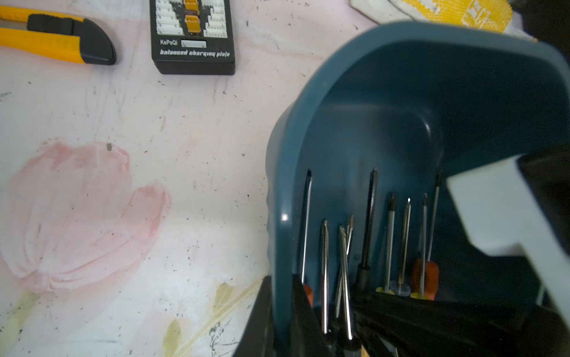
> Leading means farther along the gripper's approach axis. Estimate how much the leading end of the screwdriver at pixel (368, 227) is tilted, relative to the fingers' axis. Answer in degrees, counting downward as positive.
-61
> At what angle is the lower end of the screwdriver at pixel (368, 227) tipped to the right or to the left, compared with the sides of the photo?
to the left by 6 degrees
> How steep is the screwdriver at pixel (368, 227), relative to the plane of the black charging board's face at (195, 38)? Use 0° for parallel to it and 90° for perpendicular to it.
11 degrees
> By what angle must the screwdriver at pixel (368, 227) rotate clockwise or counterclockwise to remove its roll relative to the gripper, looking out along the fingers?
turn it counterclockwise by 8 degrees
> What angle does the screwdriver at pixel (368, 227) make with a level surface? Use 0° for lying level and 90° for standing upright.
9 degrees
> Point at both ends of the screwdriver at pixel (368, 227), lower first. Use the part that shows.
(361, 291) and (374, 168)
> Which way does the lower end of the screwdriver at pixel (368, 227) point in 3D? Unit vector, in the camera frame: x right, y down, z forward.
[-0.12, 0.99, -0.01]
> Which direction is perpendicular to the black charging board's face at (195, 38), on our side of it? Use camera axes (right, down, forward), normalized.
[0.21, -0.18, -0.96]
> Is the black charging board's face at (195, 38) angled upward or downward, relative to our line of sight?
upward
